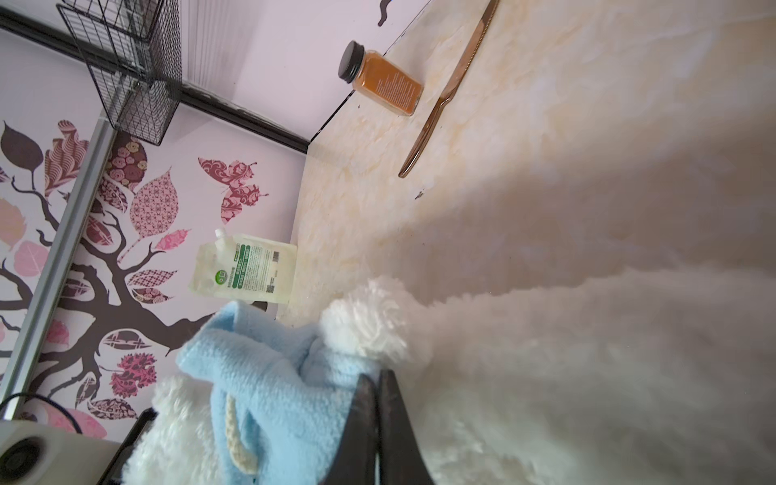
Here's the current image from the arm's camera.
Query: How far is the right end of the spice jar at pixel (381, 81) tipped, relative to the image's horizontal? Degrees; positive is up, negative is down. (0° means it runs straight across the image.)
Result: -33
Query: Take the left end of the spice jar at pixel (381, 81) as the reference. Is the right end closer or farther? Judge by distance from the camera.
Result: Farther.
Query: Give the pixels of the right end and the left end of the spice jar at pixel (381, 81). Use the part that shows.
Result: (417, 104) and (342, 56)
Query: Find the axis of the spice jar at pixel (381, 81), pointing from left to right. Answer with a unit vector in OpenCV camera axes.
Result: [0.83, 0.25, 0.50]
